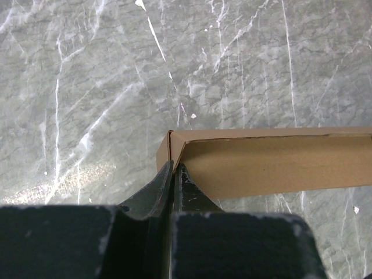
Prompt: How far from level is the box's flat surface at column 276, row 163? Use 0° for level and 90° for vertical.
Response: 10°

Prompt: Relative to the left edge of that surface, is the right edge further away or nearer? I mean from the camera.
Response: Further away

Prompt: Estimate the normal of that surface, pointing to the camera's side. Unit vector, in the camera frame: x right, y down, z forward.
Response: (0.21, -0.05, -0.98)

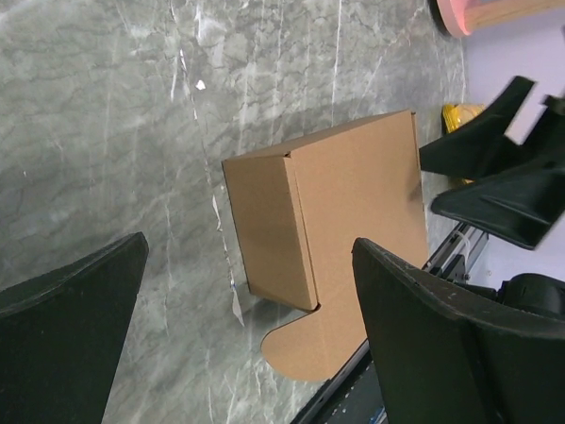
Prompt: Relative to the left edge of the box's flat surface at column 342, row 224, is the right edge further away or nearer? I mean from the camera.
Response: Further away

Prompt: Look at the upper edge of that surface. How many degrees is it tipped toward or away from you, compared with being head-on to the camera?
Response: Toward by 5°

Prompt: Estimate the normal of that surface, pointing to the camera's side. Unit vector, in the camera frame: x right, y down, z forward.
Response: (0.76, 0.03, -0.65)

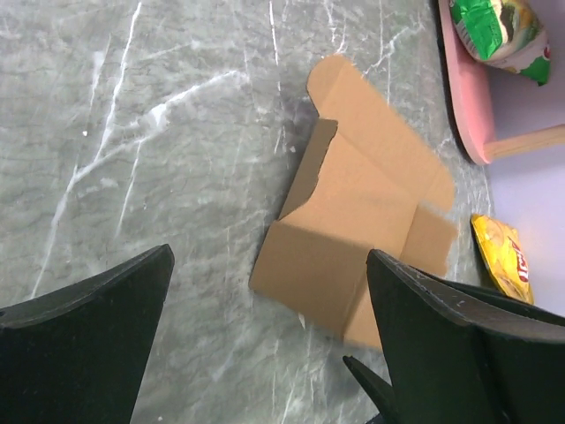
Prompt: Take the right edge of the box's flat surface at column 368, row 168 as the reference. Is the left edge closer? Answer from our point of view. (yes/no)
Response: Yes

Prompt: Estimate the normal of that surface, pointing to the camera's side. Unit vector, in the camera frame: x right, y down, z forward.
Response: (0.58, 0.19, -0.79)

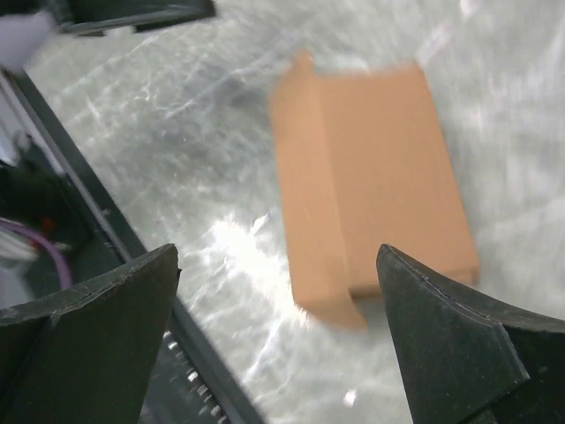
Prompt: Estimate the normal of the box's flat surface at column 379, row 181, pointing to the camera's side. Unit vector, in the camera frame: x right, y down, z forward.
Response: (0.01, -0.27, -0.96)

